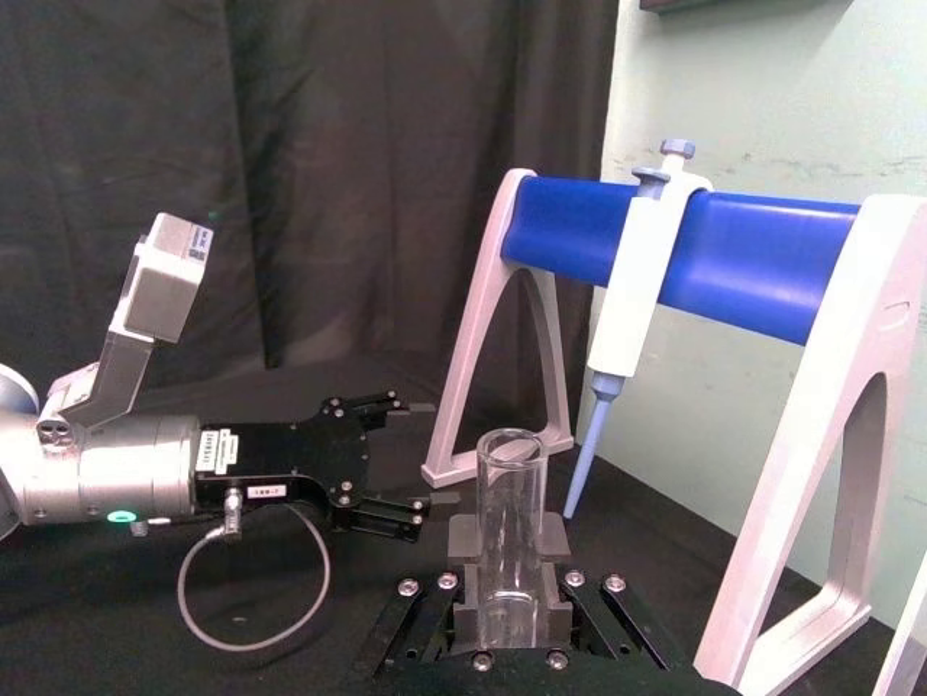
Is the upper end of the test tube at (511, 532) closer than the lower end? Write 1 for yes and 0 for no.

1

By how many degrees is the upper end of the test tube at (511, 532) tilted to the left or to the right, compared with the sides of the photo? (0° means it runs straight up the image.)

1 degree to the left

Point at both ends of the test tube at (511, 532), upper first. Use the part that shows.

(509, 428) and (513, 647)

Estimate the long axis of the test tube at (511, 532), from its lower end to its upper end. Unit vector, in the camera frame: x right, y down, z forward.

[-0.04, -0.98, -0.21]

